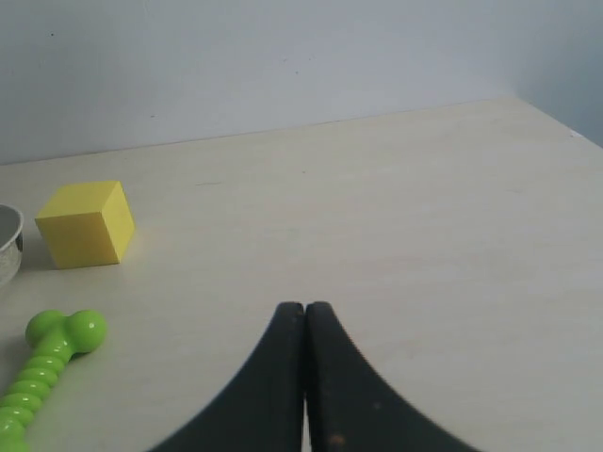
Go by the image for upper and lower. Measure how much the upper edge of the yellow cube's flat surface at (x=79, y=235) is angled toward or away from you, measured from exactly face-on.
Toward me by 30°
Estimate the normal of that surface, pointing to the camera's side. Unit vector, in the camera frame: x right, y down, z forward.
x=0.07, y=0.46, z=-0.88
